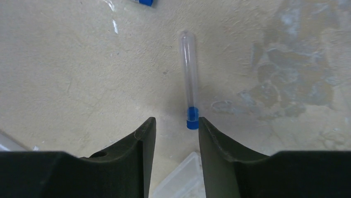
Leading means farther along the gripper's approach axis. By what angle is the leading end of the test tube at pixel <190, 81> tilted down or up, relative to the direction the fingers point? 60 deg up
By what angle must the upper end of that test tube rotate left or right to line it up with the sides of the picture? turn it 5 deg right
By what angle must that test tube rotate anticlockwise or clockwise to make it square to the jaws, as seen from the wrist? turn it 7 deg clockwise
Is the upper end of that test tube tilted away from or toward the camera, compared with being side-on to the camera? toward the camera
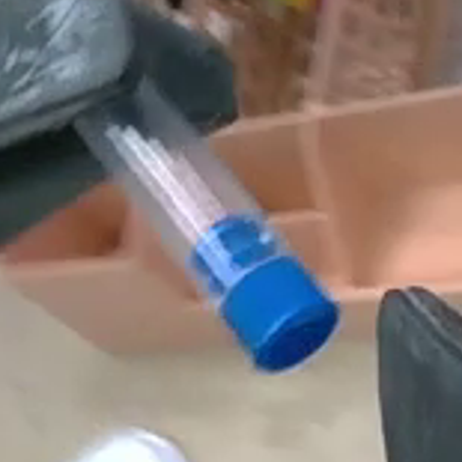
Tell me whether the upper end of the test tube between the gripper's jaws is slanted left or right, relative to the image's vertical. left
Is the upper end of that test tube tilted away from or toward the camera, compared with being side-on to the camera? away from the camera
